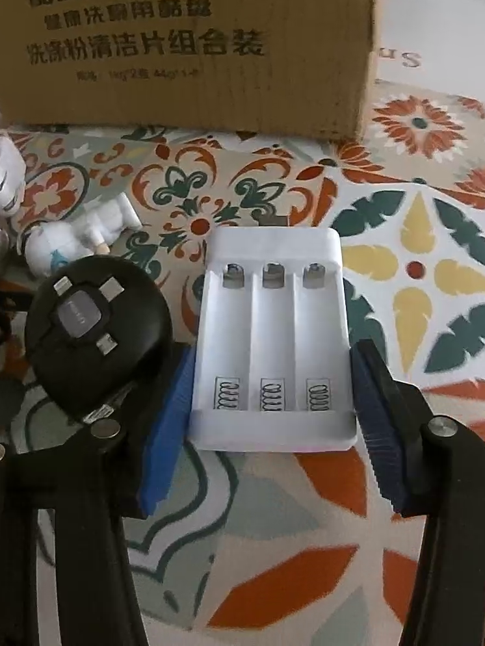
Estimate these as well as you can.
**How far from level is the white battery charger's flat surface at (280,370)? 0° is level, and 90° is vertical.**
2°.

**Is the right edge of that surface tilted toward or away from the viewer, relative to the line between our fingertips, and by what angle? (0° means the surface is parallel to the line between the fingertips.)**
Toward the viewer by 2°.

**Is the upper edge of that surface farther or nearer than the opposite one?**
Farther.

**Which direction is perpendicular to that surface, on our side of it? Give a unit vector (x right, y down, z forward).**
x=-0.09, y=-0.39, z=-0.92

